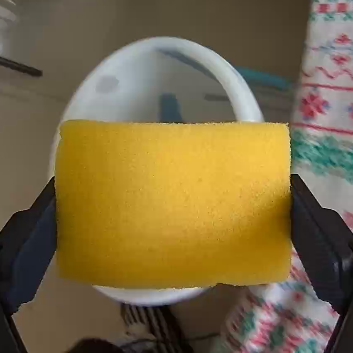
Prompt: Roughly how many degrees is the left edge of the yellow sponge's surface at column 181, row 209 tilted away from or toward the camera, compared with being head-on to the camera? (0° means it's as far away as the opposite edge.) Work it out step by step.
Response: Normal (right, down, forward): x=0.04, y=0.01, z=-1.00
Result: toward the camera by 3 degrees

